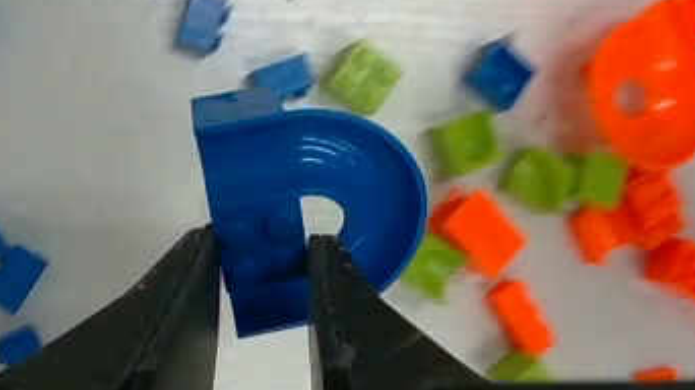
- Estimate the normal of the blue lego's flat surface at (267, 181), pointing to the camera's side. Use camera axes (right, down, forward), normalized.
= (0.21, 0.27, -0.94)
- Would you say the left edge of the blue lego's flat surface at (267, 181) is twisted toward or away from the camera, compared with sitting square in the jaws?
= toward the camera
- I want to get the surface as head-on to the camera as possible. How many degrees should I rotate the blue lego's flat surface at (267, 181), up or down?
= turn it up by 15 deg
